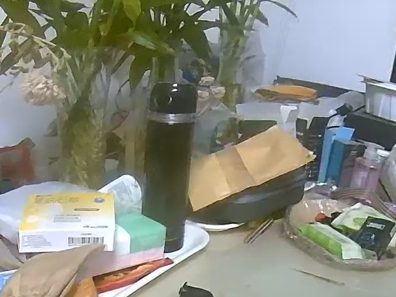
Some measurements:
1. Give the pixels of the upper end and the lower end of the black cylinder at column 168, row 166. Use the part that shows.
column 172, row 82 and column 168, row 252
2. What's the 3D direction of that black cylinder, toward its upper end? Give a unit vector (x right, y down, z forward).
(0.04, -0.98, -0.20)
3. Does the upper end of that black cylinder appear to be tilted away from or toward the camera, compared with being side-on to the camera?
Toward the camera.
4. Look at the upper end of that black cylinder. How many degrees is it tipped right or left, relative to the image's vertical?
1 degree right.
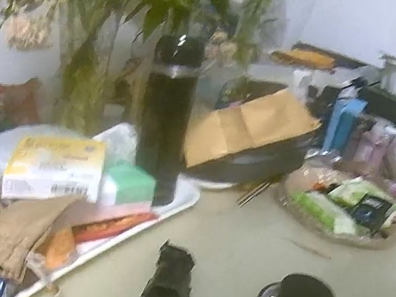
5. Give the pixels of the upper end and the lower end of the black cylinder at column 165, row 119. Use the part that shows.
column 176, row 34 and column 158, row 206
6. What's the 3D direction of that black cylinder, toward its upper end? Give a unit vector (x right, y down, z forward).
(0.10, -0.94, -0.32)
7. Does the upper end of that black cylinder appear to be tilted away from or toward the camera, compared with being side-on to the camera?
Toward the camera.
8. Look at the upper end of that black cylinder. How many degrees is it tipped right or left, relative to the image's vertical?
6 degrees right.
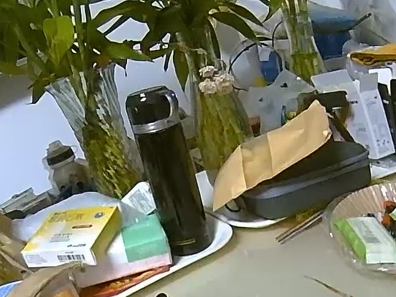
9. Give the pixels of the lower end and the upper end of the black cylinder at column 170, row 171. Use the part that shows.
column 192, row 254 and column 146, row 89
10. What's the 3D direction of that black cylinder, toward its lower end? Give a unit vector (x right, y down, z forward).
(0.22, 0.94, 0.25)
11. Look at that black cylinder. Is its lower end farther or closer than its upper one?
Farther.
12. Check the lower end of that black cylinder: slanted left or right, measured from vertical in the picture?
Right.
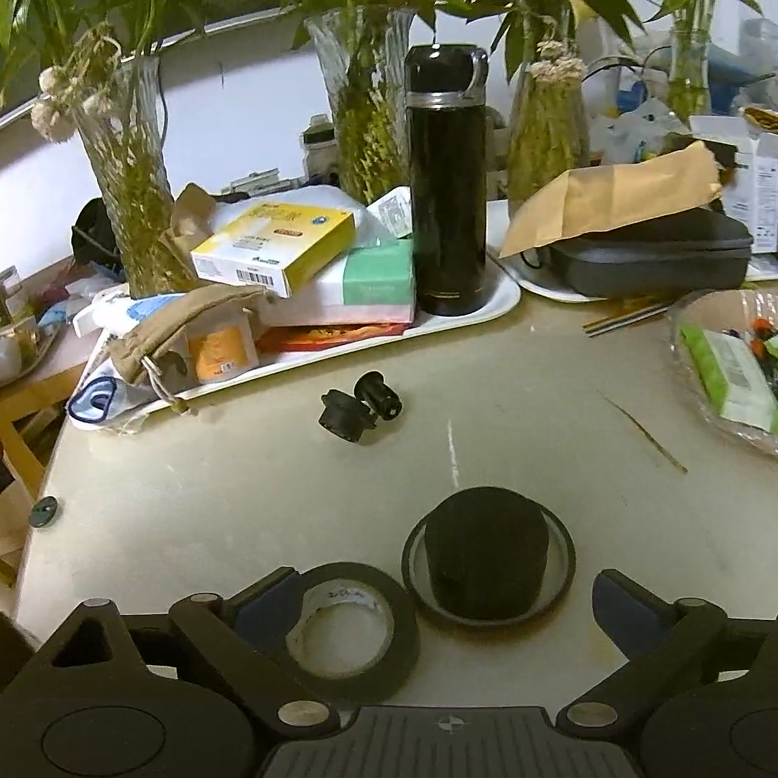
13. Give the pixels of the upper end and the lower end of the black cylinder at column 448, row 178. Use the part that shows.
column 446, row 44 and column 450, row 315
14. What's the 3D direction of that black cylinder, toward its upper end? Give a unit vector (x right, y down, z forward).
(-0.10, -0.79, -0.61)
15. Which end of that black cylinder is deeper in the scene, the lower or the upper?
The lower end.
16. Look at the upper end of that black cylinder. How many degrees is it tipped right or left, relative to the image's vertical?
1 degree left.
